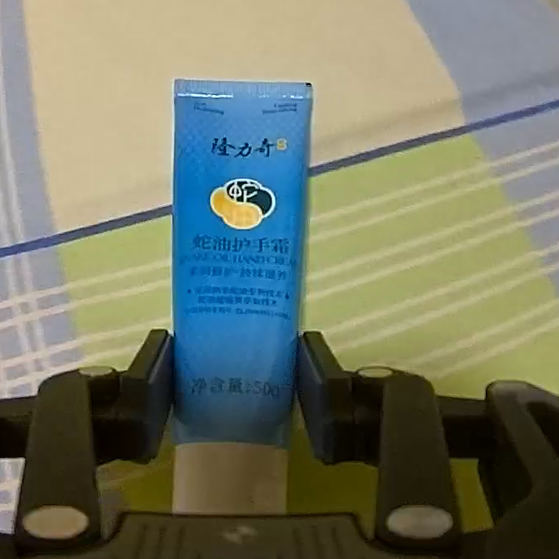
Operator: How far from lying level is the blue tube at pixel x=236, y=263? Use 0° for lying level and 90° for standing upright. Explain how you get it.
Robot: Ends: upper x=237, y=81; lower x=235, y=444
Axis, lower to upper (right, down, forward): x=0.02, y=-0.95, z=-0.32
Up: x=0.10, y=-0.30, z=-0.95
Result: 37°
